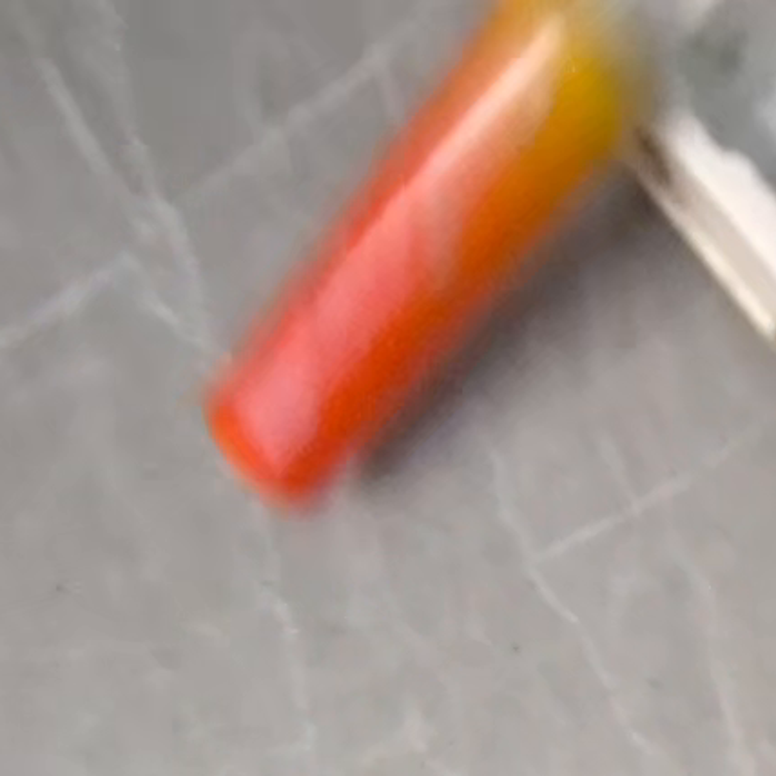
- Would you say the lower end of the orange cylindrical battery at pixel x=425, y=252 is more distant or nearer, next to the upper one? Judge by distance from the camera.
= More distant
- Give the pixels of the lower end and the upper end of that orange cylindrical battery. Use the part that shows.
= x=236, y=467 and x=626, y=25
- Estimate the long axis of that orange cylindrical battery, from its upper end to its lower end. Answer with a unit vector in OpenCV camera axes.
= (-0.69, 0.69, 0.21)
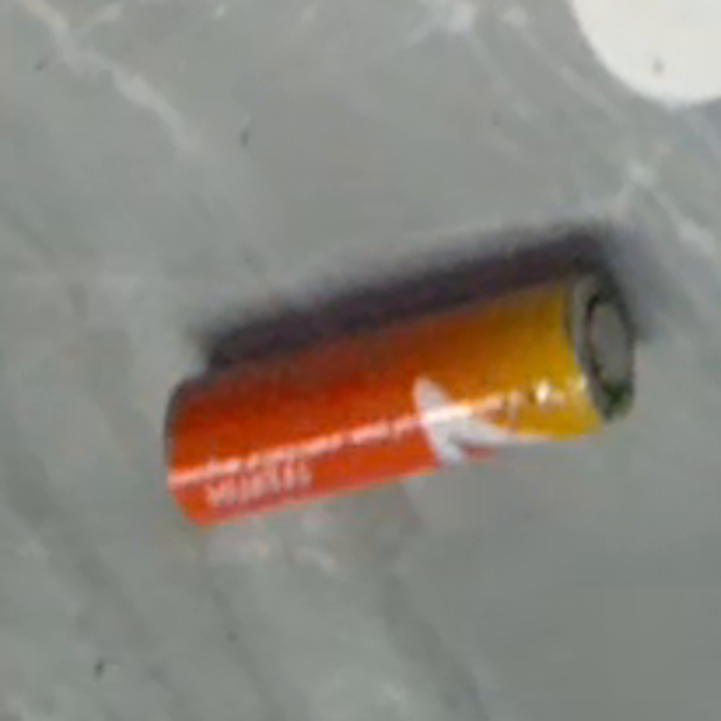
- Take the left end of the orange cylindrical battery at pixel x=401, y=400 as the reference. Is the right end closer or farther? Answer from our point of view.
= Closer
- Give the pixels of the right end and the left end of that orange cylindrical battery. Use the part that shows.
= x=632, y=343 and x=164, y=459
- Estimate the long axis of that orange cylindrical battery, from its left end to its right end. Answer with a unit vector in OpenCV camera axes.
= (0.87, -0.16, -0.47)
